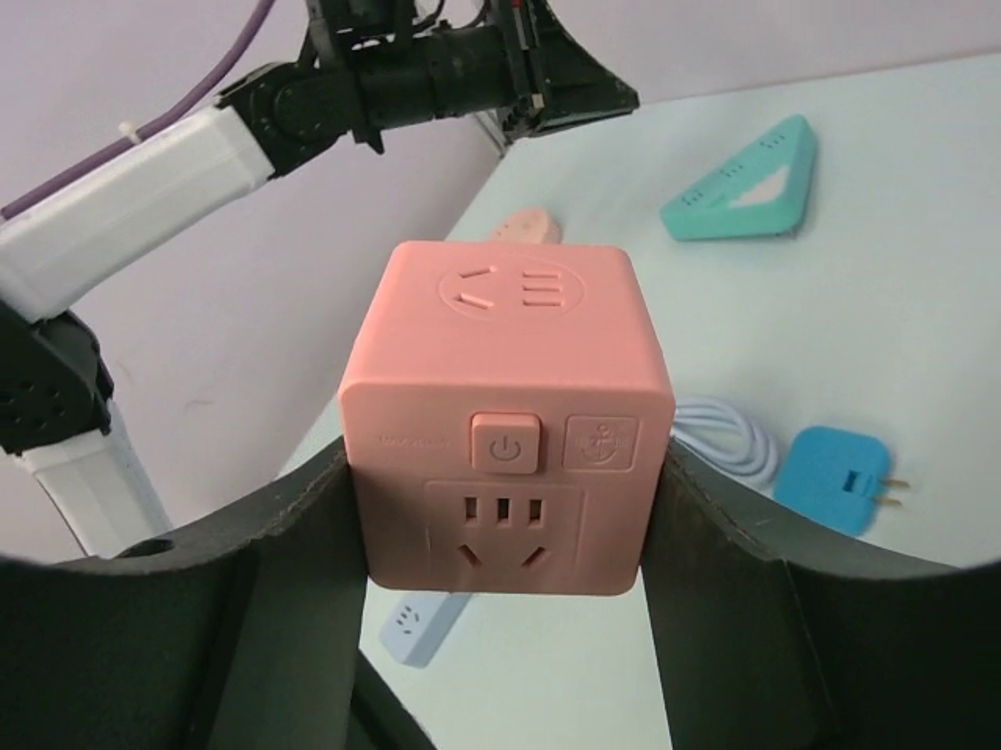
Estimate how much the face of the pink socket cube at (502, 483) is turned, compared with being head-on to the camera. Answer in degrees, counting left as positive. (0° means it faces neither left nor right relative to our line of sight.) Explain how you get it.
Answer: Normal (right, down, forward): (-0.04, 0.43, -0.90)
Result: 3
